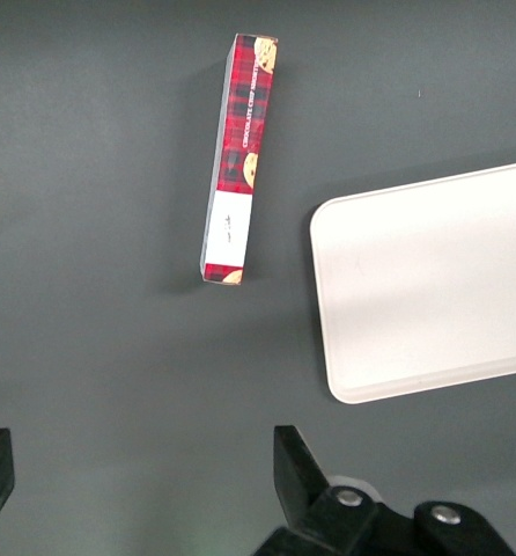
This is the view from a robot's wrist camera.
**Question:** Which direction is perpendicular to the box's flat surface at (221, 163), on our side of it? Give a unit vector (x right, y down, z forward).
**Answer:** x=0.20, y=0.21, z=-0.96

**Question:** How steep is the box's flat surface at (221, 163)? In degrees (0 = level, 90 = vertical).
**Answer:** 1°

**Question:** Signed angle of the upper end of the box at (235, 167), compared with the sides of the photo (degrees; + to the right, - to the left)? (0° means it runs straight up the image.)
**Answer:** 8

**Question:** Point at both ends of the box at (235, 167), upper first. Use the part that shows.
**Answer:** (253, 35) and (219, 283)

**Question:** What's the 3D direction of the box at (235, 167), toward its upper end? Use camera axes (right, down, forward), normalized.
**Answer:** x=0.15, y=-0.97, z=-0.19

